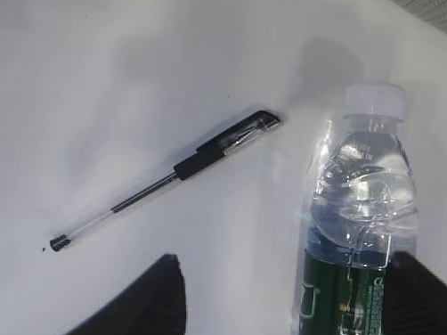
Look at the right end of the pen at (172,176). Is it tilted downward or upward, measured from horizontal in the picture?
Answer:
Upward.
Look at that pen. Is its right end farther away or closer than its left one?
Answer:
Closer.
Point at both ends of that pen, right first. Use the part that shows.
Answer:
(276,113) and (52,248)
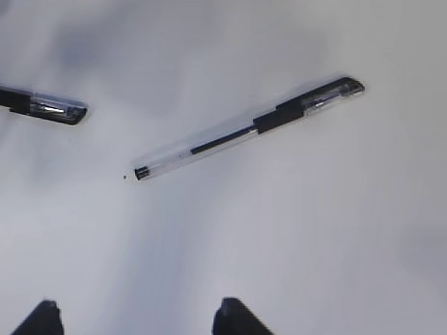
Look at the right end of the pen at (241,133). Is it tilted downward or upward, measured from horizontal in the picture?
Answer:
Upward.
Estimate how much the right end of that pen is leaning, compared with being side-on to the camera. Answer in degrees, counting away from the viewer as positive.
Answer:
5
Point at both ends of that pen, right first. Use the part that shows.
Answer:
(362,82) and (136,177)
